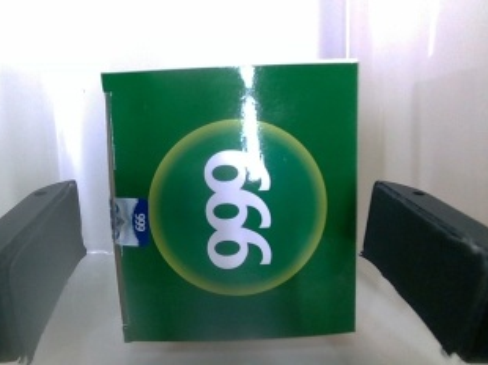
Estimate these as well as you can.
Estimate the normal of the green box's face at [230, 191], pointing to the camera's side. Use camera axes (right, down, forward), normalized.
x=0.13, y=0.14, z=-0.98
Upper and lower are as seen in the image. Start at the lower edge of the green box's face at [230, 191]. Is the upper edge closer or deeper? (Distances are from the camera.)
closer
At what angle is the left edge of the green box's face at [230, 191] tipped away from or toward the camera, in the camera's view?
5 degrees toward the camera
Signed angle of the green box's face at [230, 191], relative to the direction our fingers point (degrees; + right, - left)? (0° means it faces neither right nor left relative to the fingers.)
-1
